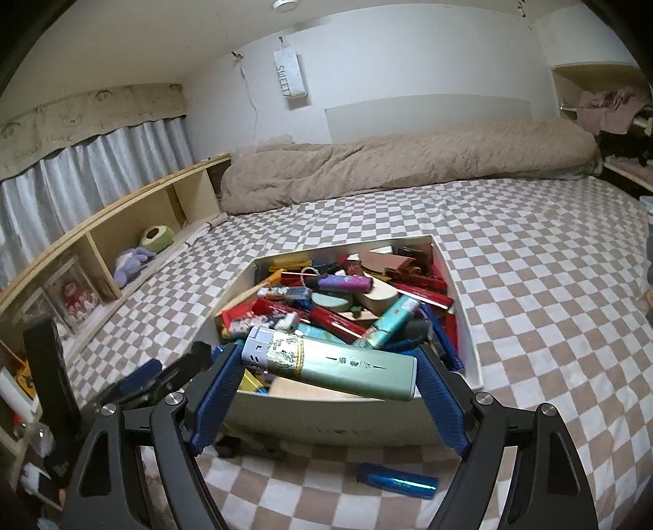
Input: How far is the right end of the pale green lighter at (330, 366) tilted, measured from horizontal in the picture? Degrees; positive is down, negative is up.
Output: 13
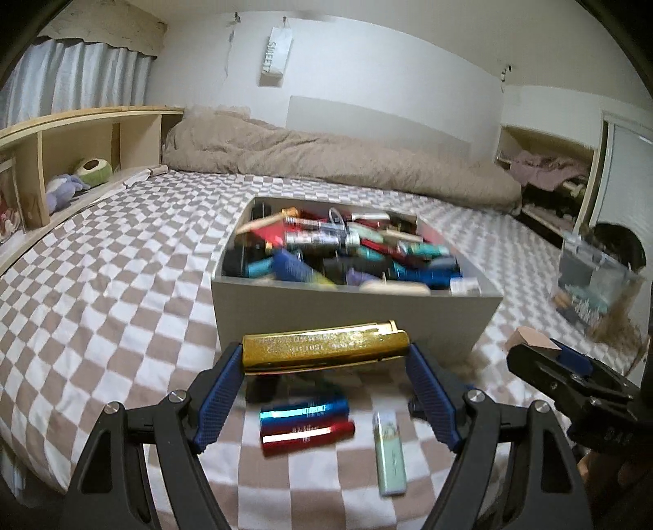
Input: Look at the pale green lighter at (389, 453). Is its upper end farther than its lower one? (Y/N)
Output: Y
